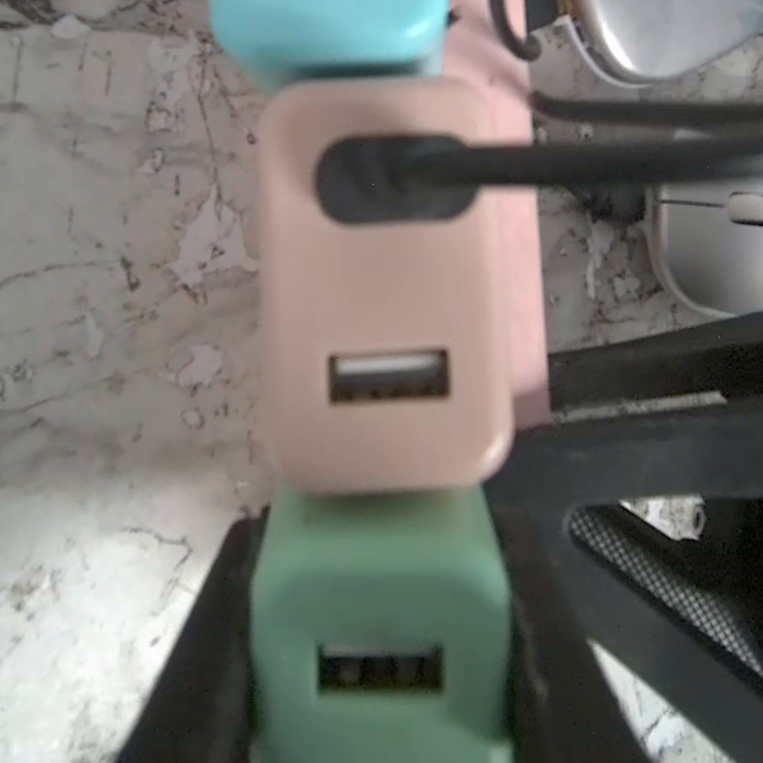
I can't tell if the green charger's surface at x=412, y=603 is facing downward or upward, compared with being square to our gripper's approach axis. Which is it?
upward
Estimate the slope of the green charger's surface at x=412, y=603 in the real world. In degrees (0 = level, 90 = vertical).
30°
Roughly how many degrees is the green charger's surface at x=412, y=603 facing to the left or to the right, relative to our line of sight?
4° to the right
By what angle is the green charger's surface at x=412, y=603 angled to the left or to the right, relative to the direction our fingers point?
0°
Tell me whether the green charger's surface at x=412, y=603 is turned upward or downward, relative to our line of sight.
downward
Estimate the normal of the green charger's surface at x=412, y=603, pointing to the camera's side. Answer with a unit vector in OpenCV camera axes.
(0.02, 0.30, -0.95)
